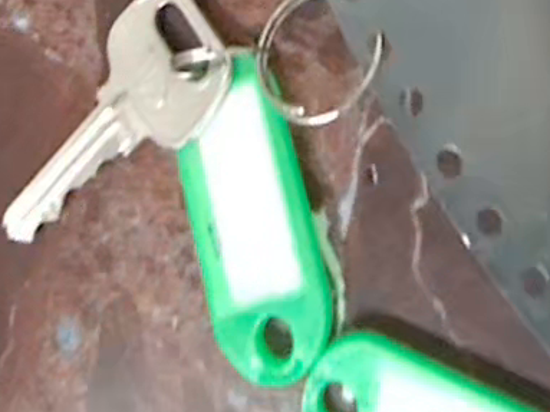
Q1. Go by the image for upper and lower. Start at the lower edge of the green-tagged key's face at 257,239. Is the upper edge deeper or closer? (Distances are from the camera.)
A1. Closer

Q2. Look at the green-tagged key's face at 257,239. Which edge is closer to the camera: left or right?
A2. Right

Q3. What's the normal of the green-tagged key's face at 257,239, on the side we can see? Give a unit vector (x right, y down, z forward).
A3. [-0.35, 0.22, -0.91]

